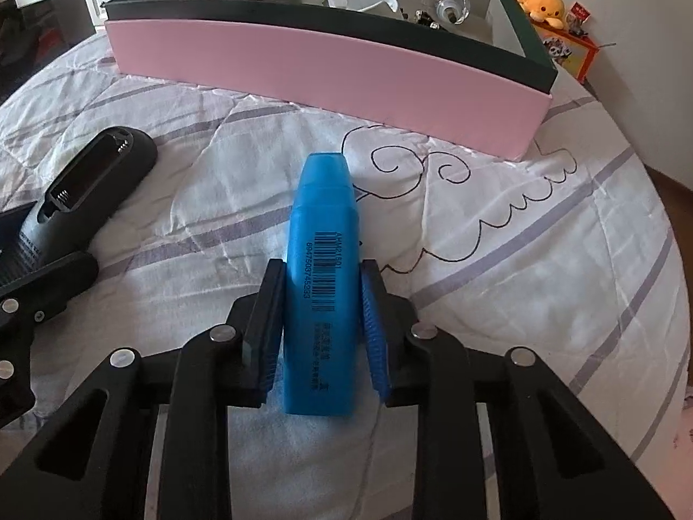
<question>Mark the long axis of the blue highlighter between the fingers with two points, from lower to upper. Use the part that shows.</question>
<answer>(317, 416) and (324, 152)</answer>
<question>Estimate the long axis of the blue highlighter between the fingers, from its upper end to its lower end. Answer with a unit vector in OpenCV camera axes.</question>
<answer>(0.01, 0.94, -0.33)</answer>
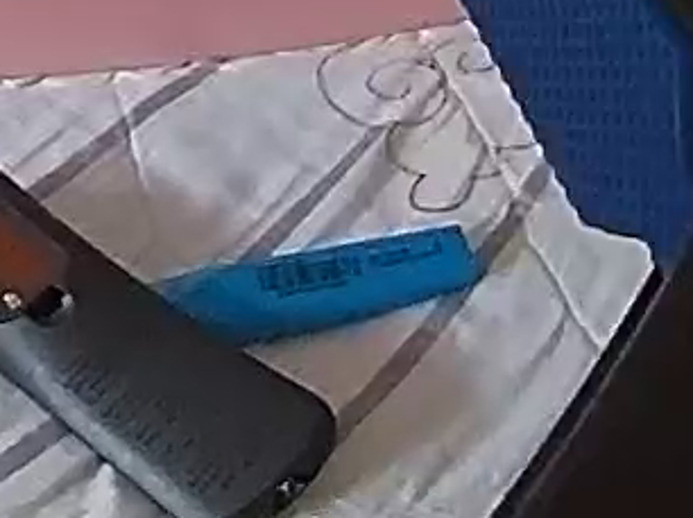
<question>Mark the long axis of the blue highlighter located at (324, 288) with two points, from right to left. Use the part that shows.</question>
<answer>(483, 252) and (165, 314)</answer>
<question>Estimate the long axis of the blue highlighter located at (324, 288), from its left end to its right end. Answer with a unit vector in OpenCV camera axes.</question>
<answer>(0.92, -0.14, 0.36)</answer>
